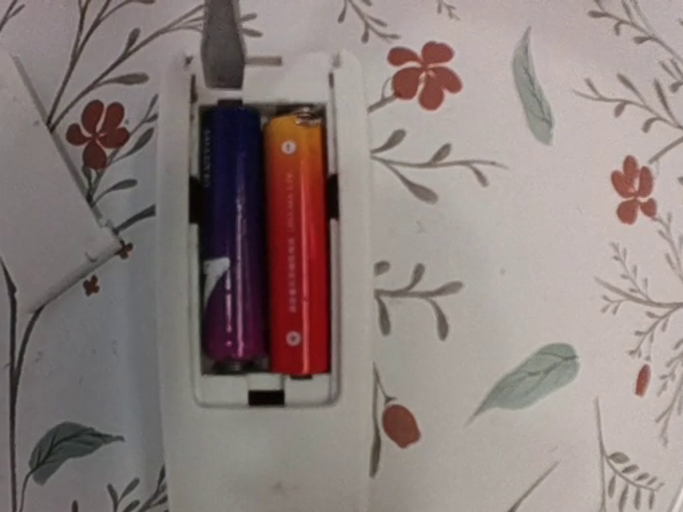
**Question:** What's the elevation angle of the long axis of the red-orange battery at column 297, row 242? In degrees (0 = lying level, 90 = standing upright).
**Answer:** 0 degrees

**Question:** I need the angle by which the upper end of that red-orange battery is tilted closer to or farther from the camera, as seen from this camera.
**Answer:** farther from the camera by 6 degrees

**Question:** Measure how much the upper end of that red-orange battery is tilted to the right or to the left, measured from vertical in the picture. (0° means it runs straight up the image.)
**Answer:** to the left by 2 degrees

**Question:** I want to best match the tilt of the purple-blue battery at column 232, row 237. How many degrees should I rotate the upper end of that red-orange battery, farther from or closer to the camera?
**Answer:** turn it farther from the camera by 1 degree

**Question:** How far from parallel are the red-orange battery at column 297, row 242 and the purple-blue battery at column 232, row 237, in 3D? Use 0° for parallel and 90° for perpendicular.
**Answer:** 2 degrees

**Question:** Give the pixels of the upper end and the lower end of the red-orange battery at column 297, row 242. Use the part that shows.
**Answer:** column 292, row 110 and column 300, row 375

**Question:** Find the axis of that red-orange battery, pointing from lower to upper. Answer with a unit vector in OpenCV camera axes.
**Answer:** (-0.03, -1.00, 0.07)

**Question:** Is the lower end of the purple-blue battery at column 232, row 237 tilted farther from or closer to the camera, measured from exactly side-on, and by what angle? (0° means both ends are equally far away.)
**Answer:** closer to the camera by 8 degrees

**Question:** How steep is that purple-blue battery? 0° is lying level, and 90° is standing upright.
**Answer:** 1 degree

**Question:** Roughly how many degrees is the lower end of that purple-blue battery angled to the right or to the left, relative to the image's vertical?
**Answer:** 0 degrees

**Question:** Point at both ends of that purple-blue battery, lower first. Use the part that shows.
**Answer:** column 234, row 369 and column 233, row 104

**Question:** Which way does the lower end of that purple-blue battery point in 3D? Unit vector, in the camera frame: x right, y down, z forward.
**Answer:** (0.02, 1.00, -0.09)

